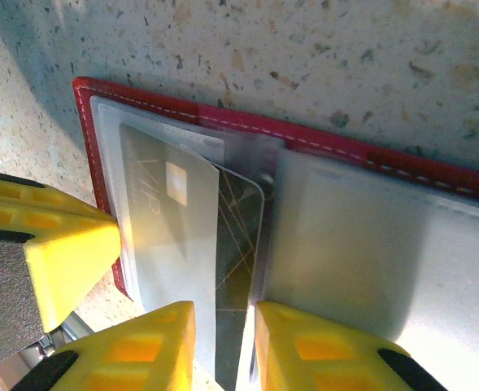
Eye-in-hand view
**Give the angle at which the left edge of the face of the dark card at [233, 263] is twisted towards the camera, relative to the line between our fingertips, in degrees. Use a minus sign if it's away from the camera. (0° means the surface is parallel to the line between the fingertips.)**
-38

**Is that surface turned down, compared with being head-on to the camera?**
yes

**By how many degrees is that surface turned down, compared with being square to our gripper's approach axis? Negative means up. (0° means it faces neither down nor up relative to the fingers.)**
0

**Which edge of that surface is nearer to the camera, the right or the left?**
right

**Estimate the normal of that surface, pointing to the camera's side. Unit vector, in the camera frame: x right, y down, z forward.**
[-0.58, 0.35, -0.74]

